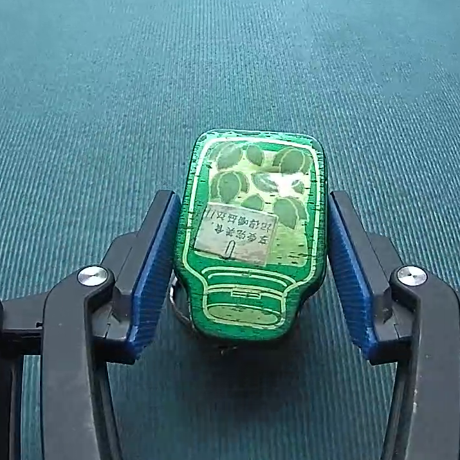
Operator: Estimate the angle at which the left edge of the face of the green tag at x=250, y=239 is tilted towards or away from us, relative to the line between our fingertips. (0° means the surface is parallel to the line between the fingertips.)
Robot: Away from us by 1°.
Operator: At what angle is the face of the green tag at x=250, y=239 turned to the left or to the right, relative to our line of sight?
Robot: 0°.
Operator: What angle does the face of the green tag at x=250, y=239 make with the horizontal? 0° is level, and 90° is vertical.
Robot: 9°.
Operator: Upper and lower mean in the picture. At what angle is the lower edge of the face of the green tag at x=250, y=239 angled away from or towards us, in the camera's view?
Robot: Towards us by 17°.
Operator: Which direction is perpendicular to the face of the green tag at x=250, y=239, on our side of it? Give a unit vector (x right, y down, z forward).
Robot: (-0.04, -0.31, -0.95)
